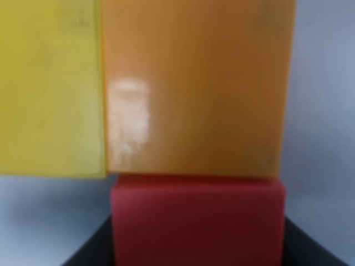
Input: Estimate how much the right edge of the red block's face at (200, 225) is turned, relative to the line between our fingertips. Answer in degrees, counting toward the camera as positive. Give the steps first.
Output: Normal (right, down, forward): x=0.00, y=0.23, z=-0.97
Line between the fingertips: x=1.00, y=0.01, z=0.03
Result: 2
